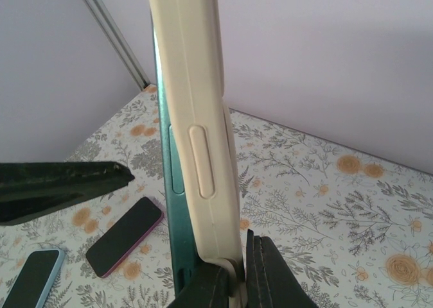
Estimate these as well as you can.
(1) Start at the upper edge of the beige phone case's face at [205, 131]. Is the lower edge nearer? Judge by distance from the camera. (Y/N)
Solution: N
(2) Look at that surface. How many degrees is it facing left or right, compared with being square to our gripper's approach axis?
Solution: right by 7 degrees
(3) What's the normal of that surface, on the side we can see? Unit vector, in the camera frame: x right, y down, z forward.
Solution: (0.02, 0.34, -0.94)
